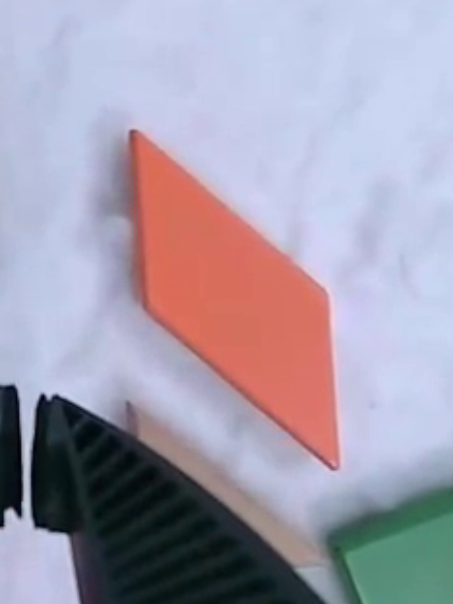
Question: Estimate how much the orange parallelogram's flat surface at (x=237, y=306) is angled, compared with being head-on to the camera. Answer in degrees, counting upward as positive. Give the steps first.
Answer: Normal (right, down, forward): (0.25, -0.04, -0.97)
Result: 2

